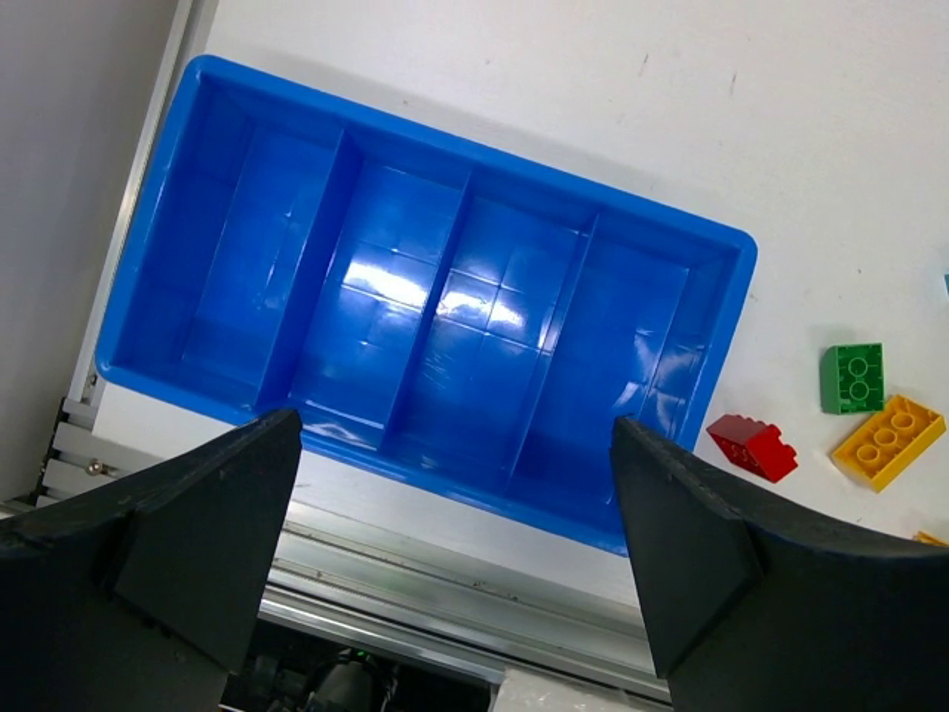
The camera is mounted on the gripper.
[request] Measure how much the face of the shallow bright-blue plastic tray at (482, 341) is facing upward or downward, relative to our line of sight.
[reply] 0°
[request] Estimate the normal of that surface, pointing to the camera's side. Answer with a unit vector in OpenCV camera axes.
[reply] [-0.01, 0.02, -1.00]
